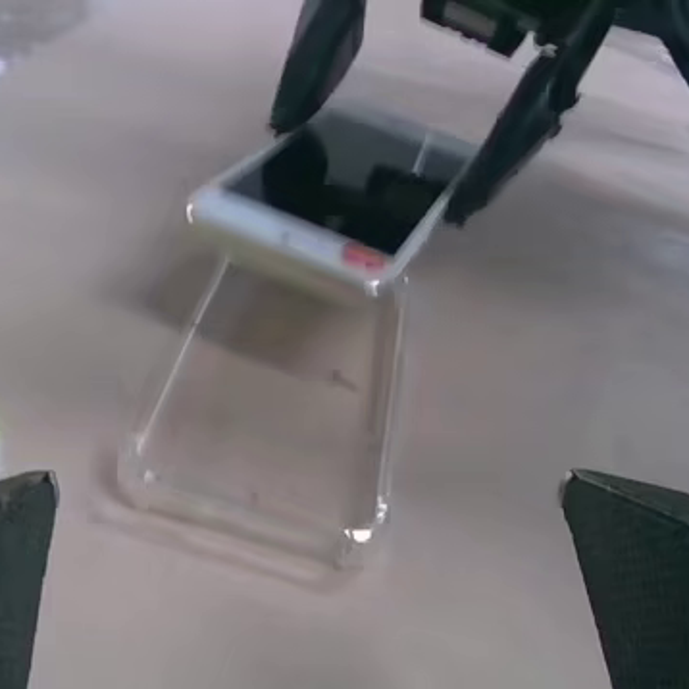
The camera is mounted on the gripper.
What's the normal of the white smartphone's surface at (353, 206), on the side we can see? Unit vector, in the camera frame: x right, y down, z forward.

x=0.24, y=-0.80, z=-0.56

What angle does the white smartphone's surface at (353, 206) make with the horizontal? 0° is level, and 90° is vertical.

1 degree

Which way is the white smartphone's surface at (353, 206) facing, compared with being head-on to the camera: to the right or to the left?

right

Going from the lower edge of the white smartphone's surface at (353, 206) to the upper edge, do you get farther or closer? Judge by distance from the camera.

farther

